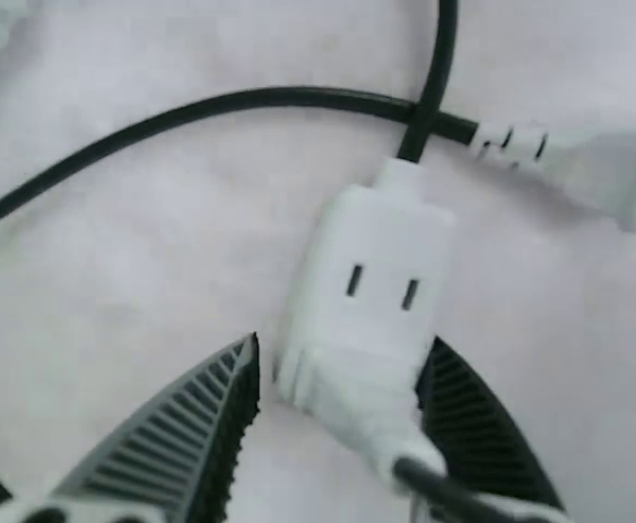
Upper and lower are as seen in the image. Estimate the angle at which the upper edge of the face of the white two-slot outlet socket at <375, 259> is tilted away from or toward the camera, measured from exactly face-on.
Toward the camera by 7°
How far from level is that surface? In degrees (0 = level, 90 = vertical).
7°
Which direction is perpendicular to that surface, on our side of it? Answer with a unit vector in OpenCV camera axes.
[0.04, 0.12, -0.99]
